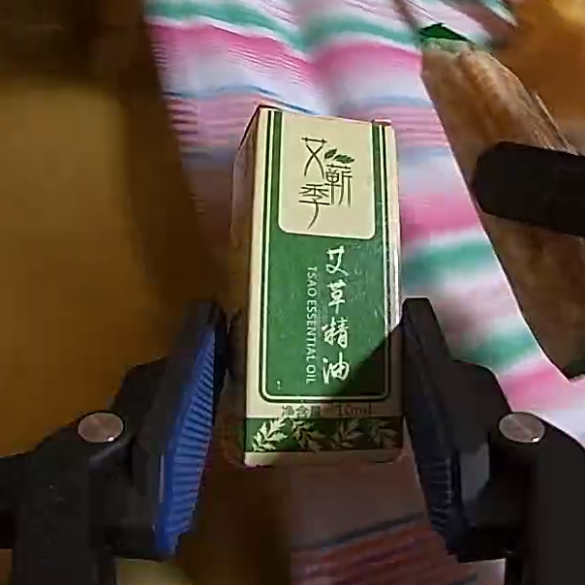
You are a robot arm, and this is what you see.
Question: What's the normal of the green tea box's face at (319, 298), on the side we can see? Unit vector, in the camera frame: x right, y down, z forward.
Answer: (0.19, -0.17, -0.97)

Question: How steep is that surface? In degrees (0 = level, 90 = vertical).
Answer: 15°.

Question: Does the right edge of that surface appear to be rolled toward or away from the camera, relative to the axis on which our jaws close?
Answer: Away from the camera.

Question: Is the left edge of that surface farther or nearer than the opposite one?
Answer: Nearer.

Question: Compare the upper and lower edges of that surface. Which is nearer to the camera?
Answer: The lower edge.

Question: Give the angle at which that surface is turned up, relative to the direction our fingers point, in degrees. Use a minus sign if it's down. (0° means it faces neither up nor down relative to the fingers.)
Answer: 39

